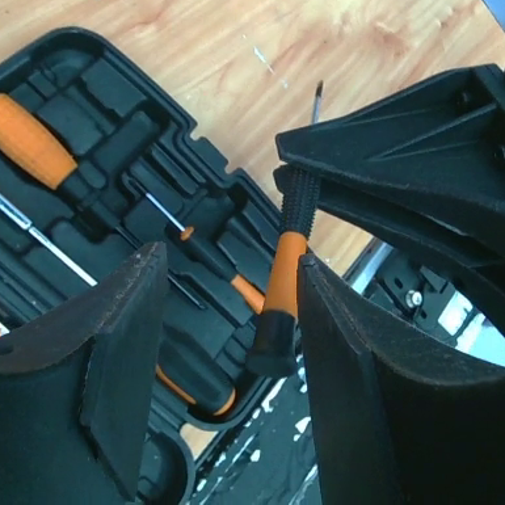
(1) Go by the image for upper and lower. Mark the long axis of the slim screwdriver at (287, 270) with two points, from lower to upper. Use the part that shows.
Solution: (267, 376) and (306, 169)
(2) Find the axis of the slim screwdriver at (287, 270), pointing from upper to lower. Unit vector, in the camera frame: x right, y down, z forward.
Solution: [-0.20, 0.76, -0.62]
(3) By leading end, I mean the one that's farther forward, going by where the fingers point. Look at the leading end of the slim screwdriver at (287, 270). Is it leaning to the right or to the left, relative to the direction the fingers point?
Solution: right
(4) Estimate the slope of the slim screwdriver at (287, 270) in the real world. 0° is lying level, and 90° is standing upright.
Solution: 23 deg
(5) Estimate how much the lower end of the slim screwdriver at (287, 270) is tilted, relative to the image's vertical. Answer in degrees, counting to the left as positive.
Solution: 11
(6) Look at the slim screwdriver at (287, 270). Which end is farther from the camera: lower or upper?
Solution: upper
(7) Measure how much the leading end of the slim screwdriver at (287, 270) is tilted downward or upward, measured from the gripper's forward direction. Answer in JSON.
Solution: {"direction": "down", "degrees": 5}
